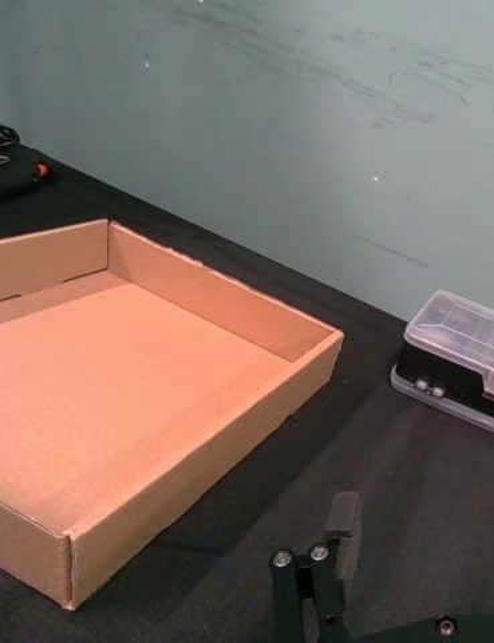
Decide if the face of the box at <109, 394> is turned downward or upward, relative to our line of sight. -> Upward.
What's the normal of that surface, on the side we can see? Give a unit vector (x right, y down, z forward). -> x=0.16, y=-0.84, z=-0.51
